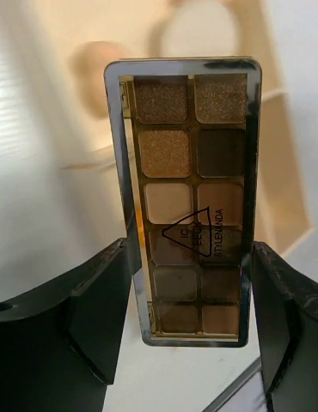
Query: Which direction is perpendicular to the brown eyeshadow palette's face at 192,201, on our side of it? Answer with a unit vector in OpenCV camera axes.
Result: x=-0.16, y=0.43, z=-0.89
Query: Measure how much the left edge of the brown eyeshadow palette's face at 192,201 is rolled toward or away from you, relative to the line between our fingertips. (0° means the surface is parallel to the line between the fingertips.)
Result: away by 2 degrees
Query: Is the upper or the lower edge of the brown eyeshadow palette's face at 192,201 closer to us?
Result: upper
